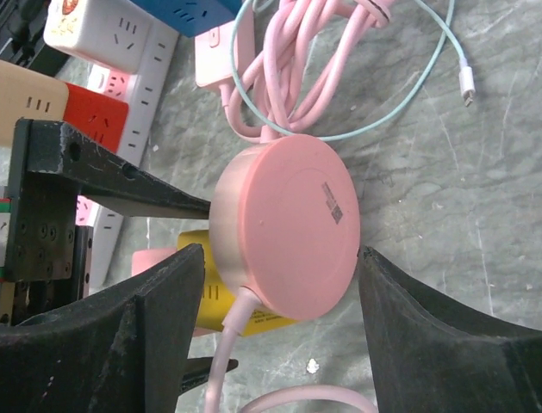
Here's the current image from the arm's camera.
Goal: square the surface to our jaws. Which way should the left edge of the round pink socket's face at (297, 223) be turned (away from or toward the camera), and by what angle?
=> turn it away from the camera by 43 degrees
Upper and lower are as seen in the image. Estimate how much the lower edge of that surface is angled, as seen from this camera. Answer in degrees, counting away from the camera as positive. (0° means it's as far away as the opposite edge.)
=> -1
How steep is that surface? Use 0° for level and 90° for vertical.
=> 73 degrees
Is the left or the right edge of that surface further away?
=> right
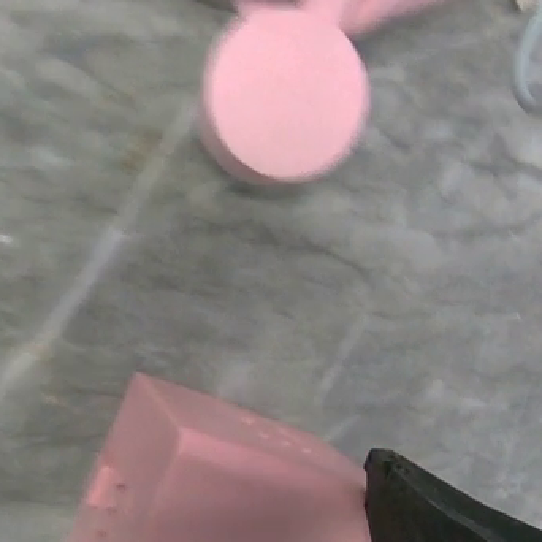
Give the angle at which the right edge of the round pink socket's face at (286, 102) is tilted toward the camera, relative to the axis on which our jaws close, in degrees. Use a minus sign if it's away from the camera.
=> -11
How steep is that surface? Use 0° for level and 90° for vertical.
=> 3 degrees
